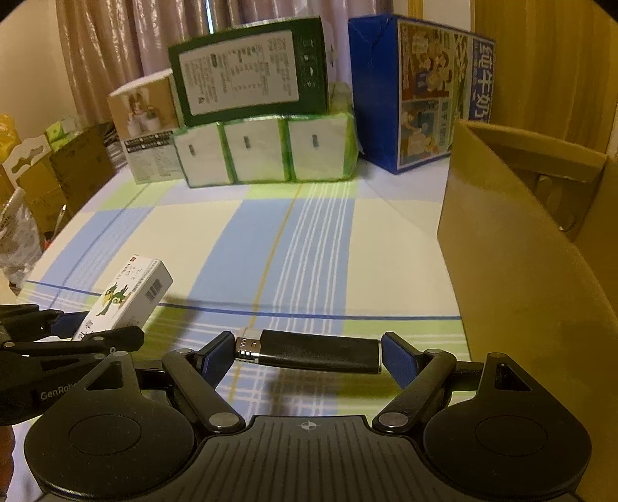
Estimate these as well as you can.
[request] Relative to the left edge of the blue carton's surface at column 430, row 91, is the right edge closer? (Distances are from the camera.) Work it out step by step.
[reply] Normal (right, down, forward): x=0.50, y=0.52, z=-0.69
Result: no
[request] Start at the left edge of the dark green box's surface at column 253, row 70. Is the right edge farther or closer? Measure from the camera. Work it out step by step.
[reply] Normal (right, down, forward): x=-0.12, y=0.66, z=-0.74
Result: closer
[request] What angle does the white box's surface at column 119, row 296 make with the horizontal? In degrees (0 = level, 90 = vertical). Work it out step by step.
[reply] Normal (right, down, forward): x=-0.08, y=-0.73, z=-0.68
Up: x=-0.08, y=-0.73, z=-0.67
Result: 1°
